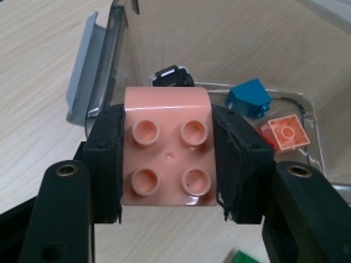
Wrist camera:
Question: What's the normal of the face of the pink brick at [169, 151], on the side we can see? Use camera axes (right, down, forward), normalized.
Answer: x=0.12, y=0.01, z=-0.99

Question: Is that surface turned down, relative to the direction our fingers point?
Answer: Nope

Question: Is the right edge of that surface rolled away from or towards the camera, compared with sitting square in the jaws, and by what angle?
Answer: 0°

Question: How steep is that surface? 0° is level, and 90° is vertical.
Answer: 22°

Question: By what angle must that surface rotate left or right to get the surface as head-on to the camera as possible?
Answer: Turn it 5° left

